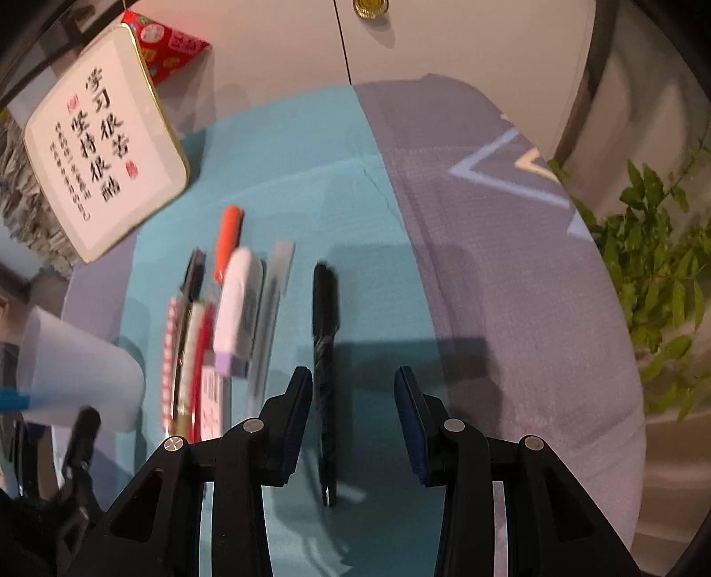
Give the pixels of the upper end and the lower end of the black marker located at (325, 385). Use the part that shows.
(324, 262) and (329, 506)
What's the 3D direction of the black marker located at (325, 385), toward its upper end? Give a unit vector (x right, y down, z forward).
[-0.04, -0.90, 0.43]
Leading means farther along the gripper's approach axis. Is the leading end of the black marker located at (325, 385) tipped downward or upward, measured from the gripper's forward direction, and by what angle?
53° up.
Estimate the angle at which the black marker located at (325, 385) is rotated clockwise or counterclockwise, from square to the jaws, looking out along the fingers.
3° CCW.
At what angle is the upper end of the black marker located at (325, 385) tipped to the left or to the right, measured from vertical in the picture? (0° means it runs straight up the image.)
1° left.
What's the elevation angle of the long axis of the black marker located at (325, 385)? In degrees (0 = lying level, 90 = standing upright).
0°.
